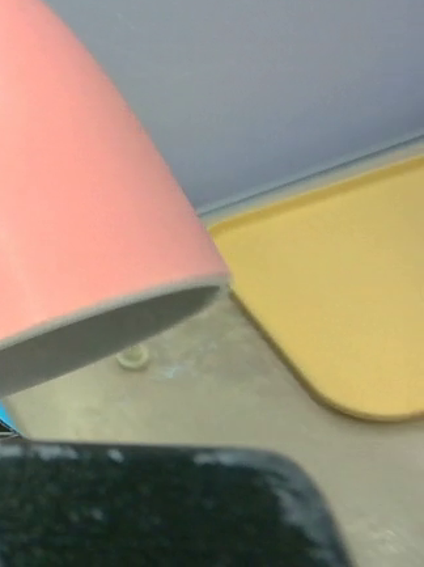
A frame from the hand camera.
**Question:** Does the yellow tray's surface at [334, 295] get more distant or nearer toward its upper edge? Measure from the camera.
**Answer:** More distant.

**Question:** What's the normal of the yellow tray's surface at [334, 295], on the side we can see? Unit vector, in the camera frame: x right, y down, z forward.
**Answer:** (-0.03, -0.71, -0.70)

